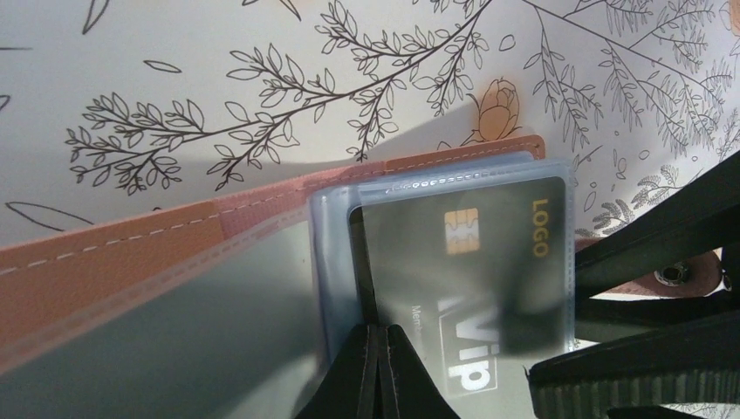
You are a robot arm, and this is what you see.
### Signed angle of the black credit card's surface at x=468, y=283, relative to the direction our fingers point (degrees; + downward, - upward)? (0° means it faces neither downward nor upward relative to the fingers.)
-11

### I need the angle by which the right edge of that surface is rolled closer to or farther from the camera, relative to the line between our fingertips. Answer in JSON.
{"direction": "farther", "degrees": 11}

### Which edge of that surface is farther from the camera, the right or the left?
right

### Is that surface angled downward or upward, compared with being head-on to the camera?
down

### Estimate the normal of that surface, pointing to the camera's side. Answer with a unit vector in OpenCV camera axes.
x=0.16, y=0.24, z=-0.96

